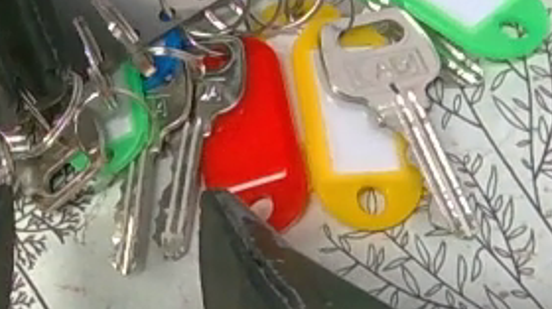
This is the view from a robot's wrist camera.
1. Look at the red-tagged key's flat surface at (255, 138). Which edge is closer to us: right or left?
right
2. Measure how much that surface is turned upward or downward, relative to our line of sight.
up by 22 deg
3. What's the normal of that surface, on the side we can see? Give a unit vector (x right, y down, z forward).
[-0.25, -0.35, -0.90]
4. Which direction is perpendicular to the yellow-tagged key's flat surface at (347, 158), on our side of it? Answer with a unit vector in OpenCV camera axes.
[0.13, -0.41, -0.90]
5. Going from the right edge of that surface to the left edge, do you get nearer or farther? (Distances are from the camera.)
nearer
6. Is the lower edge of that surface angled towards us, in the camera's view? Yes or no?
yes
